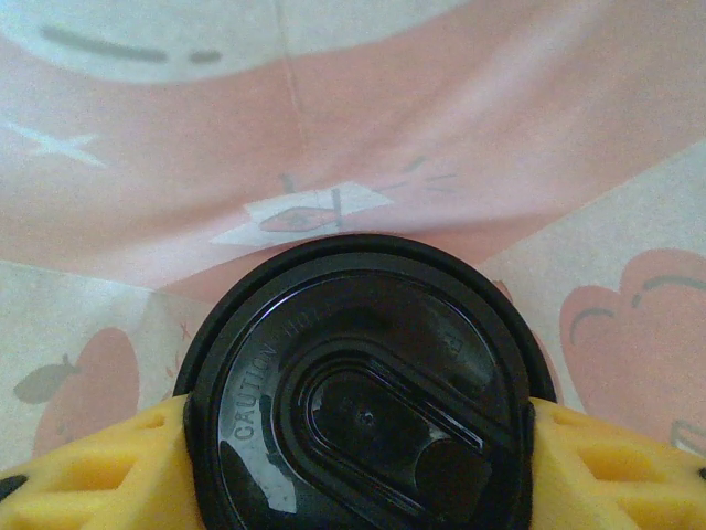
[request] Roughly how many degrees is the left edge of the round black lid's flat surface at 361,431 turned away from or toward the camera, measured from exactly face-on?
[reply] 1° away from the camera
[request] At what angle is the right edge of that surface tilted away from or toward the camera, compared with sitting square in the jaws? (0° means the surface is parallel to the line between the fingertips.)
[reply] 1° toward the camera
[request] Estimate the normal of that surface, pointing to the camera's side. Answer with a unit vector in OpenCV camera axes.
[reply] (-0.04, -0.31, -0.95)
